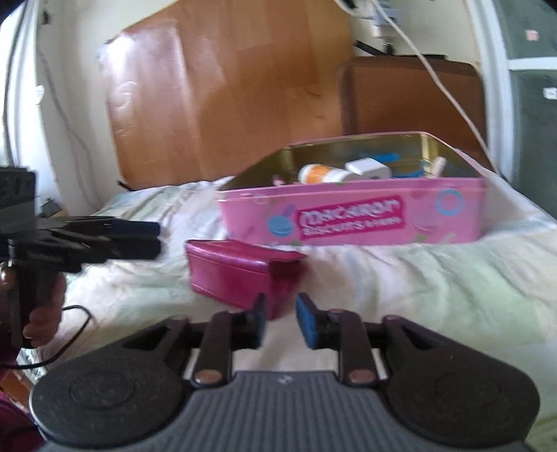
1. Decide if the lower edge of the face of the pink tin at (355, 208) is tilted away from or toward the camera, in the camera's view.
Away
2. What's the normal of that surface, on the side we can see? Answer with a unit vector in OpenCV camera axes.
x=-0.31, y=0.46, z=-0.83
